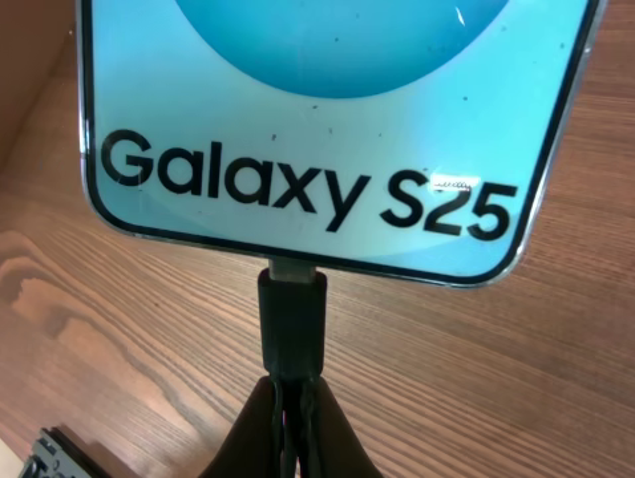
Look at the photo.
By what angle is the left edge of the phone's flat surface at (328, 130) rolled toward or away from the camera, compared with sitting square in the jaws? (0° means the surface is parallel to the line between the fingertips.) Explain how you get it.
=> Normal (right, down, forward): x=-0.10, y=0.28, z=-0.96
Line between the fingertips: x=1.00, y=0.01, z=0.05
Result: 8° away
